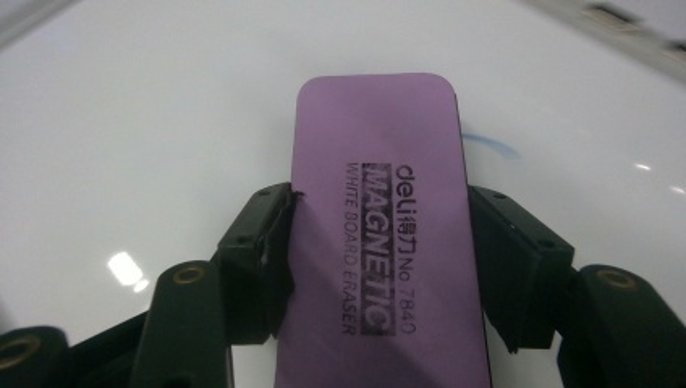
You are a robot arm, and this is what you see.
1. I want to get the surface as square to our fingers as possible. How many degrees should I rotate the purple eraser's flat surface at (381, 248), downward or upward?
turn it down by 37 deg
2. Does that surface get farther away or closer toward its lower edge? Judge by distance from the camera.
closer
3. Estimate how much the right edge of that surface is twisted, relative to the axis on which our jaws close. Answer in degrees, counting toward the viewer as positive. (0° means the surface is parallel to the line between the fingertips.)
5
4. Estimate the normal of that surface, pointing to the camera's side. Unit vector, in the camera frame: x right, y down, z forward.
(-0.08, -0.32, -0.94)
